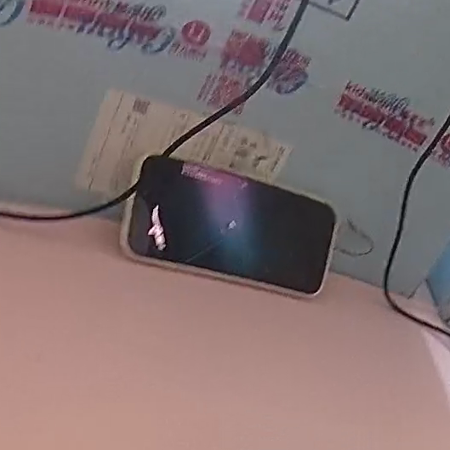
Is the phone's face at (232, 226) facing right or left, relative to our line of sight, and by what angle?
25 degrees right
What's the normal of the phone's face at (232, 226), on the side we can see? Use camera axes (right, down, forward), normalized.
[0.41, 0.03, -0.91]
